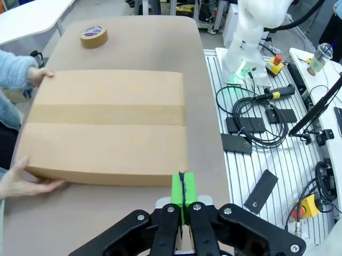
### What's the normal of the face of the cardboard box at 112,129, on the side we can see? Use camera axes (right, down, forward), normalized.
[0.08, -0.46, -0.88]

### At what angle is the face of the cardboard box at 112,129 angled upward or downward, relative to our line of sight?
Up by 28°

